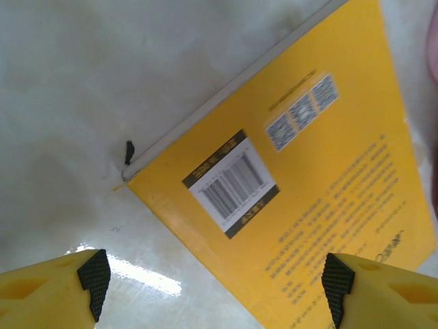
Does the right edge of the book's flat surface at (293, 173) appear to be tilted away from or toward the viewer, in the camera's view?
Away.
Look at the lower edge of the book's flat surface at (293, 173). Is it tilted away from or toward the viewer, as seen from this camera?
Away.
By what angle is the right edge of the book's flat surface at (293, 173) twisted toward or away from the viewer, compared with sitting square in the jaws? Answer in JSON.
{"direction": "away", "degrees": 26}
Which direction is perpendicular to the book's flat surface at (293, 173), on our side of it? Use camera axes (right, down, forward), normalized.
(0.44, 0.22, -0.87)
